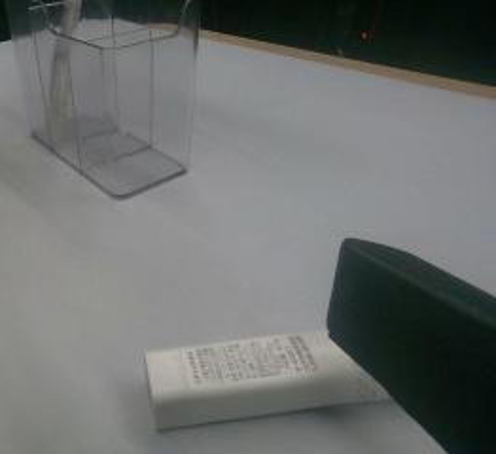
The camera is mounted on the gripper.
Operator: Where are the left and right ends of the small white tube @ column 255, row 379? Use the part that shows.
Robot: column 150, row 394 and column 376, row 361
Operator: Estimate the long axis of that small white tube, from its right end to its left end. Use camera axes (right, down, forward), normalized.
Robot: (-0.93, 0.15, -0.33)
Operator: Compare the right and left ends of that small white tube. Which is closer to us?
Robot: left
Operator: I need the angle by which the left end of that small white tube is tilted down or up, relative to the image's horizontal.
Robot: down by 8 degrees
